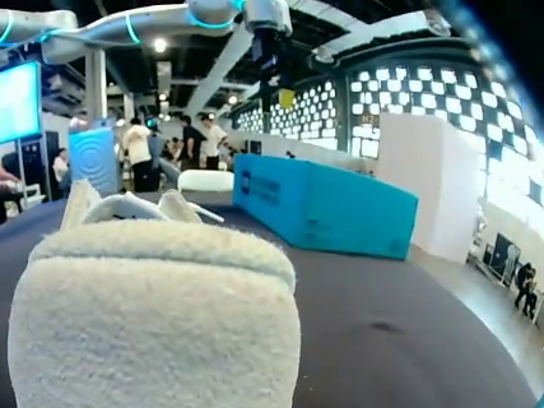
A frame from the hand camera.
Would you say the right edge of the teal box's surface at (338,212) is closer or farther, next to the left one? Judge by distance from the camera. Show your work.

Normal (right, down, forward): (0.39, 0.21, -0.90)
Result: Farther.

